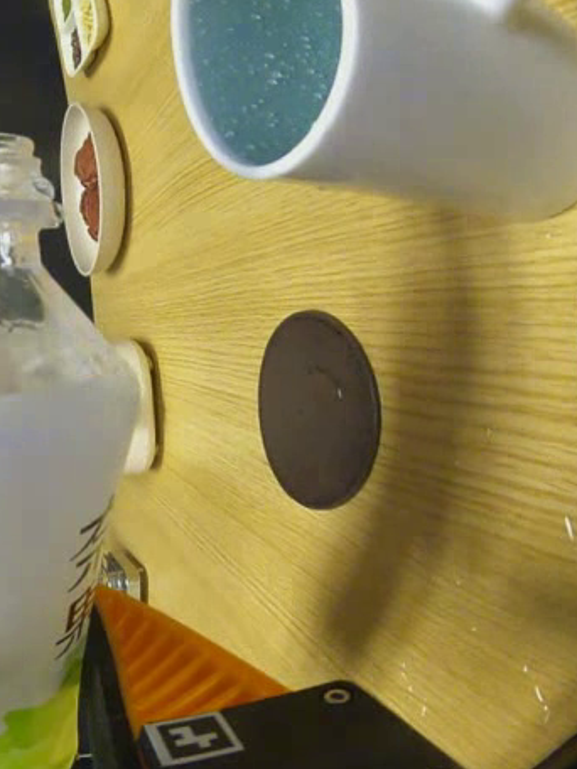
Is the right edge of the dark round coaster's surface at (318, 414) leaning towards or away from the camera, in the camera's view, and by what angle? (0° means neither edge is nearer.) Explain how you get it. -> Normal (right, down, forward): [-0.81, 0.09, -0.58]
Result: 52 degrees towards
